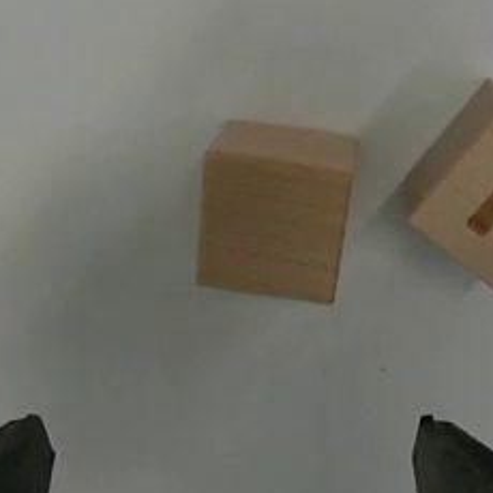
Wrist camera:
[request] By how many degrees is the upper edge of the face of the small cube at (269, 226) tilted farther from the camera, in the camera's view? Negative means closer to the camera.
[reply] -18
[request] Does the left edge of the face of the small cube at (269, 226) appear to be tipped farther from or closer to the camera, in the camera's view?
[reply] Farther.
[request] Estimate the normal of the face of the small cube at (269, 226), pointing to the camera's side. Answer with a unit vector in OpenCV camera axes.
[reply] x=-0.16, y=0.32, z=-0.93
